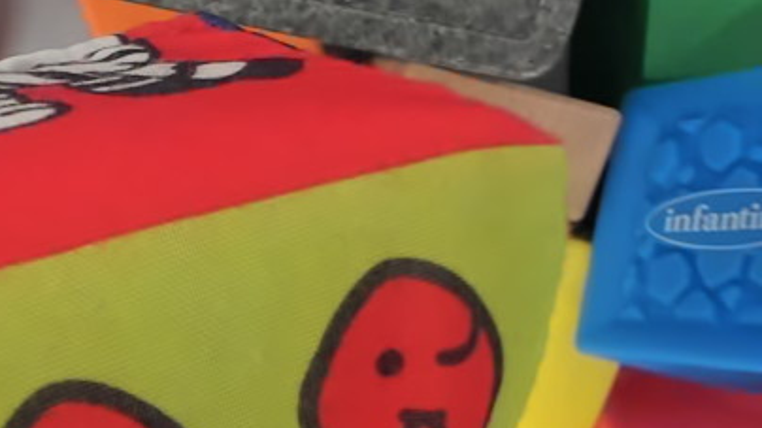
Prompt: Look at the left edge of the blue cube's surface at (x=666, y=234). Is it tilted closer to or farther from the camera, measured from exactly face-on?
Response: Farther

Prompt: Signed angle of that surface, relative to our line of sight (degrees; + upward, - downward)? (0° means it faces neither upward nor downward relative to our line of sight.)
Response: 15

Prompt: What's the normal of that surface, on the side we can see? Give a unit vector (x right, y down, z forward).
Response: x=-0.75, y=-0.21, z=-0.62

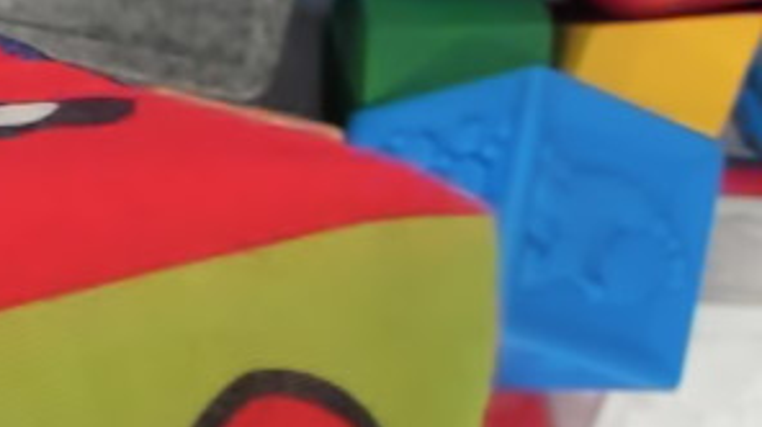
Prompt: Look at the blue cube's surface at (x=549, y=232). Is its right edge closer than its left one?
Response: No

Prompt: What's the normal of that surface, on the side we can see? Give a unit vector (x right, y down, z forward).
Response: x=0.61, y=-0.01, z=-0.79

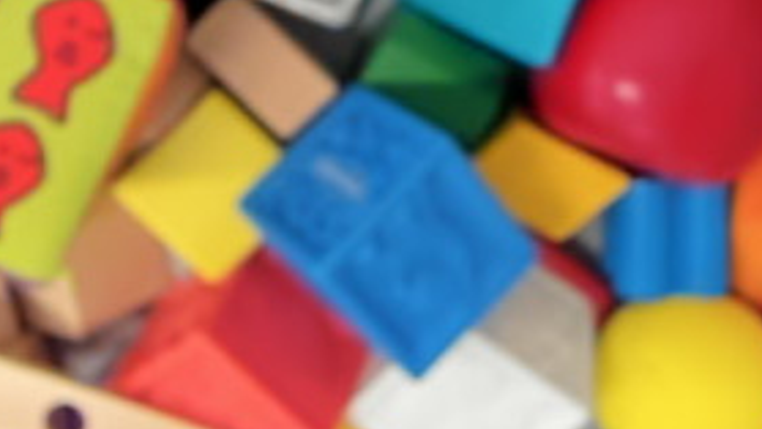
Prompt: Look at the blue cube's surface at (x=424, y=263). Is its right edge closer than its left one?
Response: No

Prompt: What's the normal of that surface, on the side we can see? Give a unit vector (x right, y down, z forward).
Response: x=0.45, y=0.34, z=-0.83

